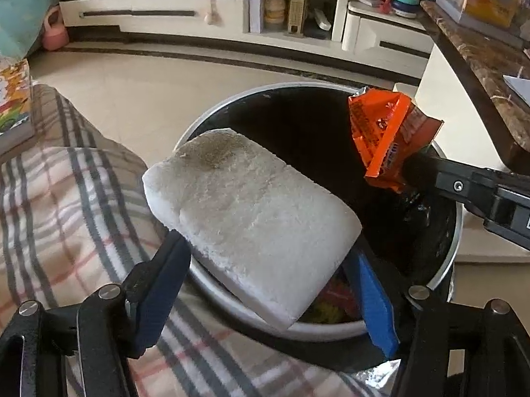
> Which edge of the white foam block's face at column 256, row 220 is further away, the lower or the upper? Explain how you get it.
Normal (right, down, forward): x=0.12, y=-0.57, z=-0.81
Result: the upper edge
